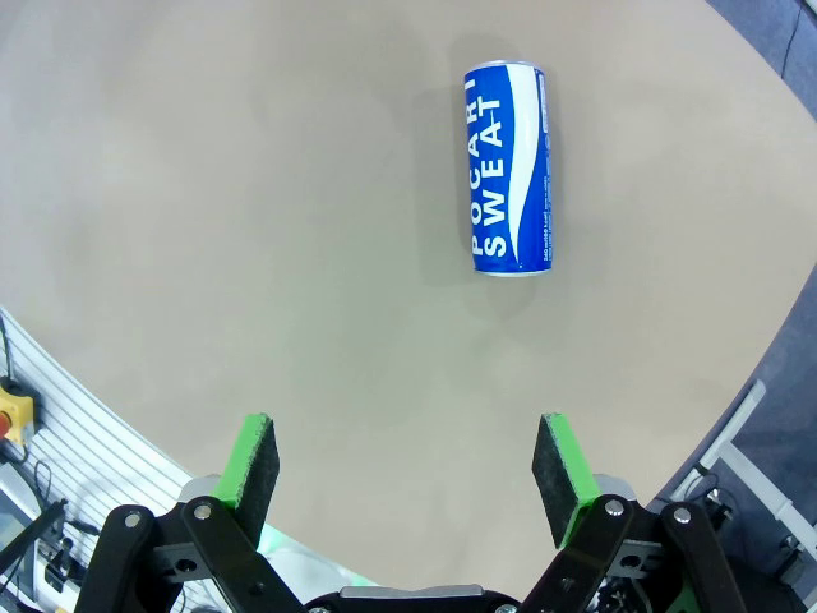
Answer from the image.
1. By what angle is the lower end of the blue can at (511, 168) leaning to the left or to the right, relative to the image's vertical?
to the right by 2°
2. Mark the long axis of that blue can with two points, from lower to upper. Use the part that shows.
(514, 275) and (505, 61)
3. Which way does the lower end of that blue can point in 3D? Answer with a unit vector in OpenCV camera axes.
[0.04, 0.98, 0.20]
